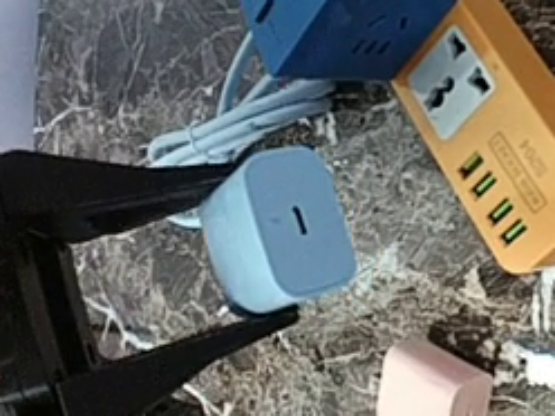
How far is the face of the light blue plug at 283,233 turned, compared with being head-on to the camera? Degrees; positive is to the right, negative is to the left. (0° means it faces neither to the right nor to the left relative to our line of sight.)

23

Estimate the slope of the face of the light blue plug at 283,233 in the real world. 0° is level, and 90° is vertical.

78°

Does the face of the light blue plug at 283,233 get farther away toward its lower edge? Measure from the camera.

no

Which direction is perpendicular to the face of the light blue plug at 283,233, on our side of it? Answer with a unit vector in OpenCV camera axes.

(0.38, -0.26, -0.89)

